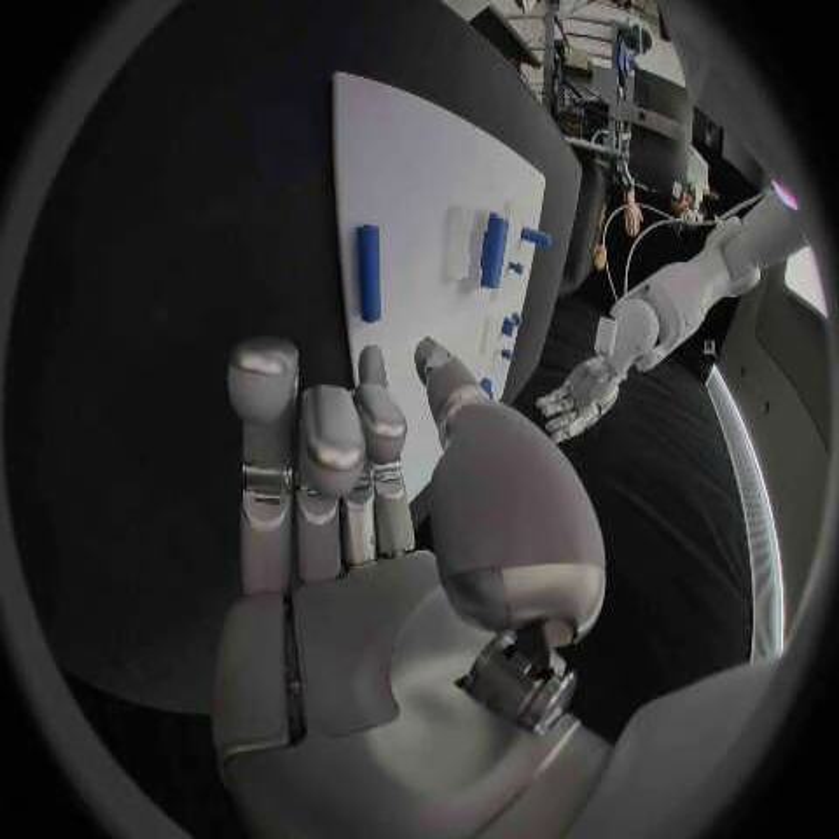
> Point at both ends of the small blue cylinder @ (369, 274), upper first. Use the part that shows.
(367, 226) and (372, 322)
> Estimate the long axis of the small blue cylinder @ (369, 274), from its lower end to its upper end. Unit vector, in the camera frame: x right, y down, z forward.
[0.03, -0.75, -0.66]
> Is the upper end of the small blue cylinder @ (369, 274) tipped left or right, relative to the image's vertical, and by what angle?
3 degrees left.
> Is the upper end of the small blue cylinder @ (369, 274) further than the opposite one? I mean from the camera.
No.
